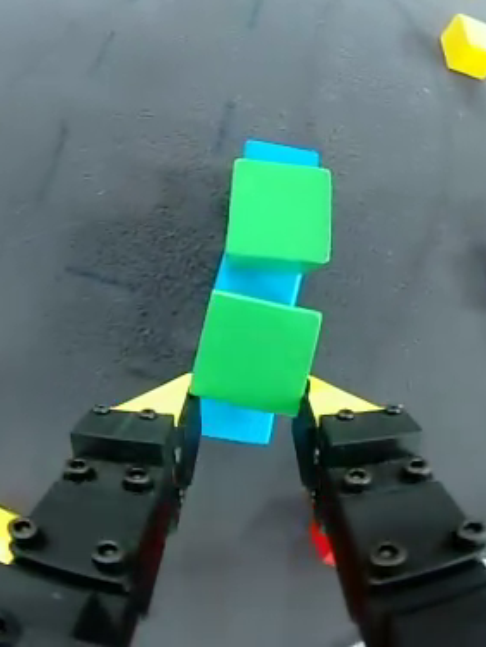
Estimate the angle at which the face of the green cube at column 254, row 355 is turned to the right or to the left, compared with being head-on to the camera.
0°
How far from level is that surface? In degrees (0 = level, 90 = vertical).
4°
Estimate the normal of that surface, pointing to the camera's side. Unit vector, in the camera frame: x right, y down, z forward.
(-0.03, 0.04, -1.00)
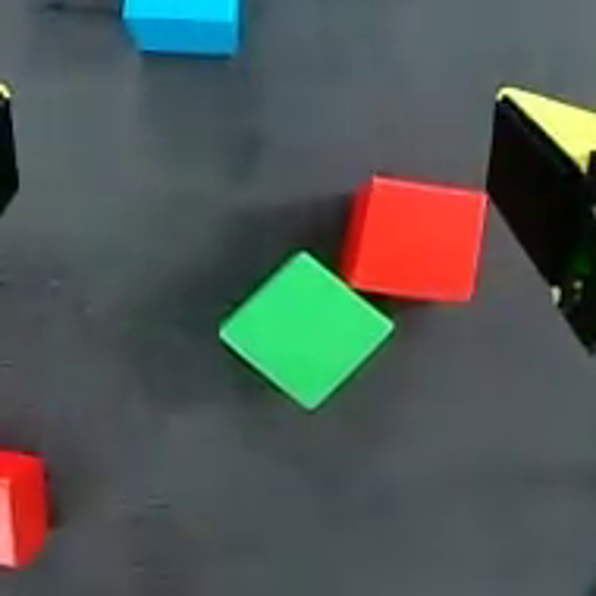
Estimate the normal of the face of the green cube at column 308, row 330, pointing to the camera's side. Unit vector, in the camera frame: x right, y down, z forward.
(0.10, 0.02, -1.00)
